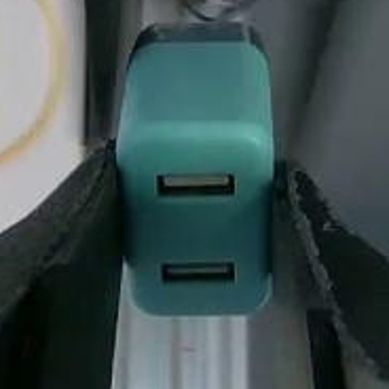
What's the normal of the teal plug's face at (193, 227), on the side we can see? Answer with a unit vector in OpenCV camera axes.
(-0.02, 0.57, -0.82)

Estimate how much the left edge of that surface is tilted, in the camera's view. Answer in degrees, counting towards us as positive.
-1

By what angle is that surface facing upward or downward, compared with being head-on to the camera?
downward by 37 deg

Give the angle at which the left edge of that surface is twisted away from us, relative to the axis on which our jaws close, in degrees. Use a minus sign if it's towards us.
-2

